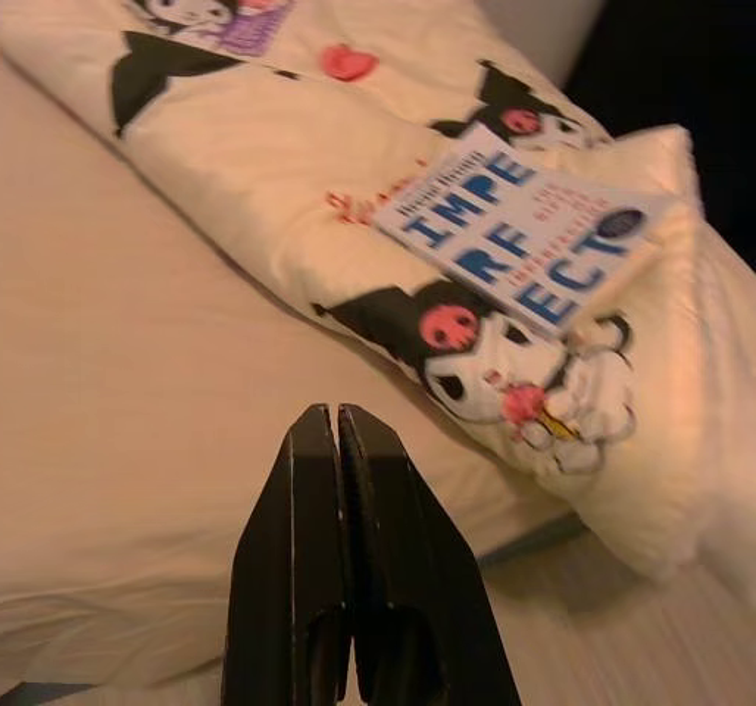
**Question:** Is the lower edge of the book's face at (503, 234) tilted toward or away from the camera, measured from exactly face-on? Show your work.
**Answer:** Normal (right, down, forward): [-0.11, -0.59, -0.80]
Result: Toward.

